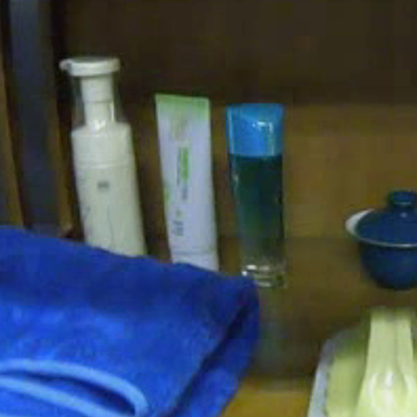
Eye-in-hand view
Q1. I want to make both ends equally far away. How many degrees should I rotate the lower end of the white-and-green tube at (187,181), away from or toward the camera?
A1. Turn it toward the camera by 13°

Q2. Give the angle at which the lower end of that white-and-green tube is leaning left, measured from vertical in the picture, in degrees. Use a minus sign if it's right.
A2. -5

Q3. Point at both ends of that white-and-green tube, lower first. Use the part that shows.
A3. (196,270) and (181,91)

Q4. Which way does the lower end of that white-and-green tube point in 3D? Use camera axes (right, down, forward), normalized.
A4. x=0.08, y=0.96, z=0.26

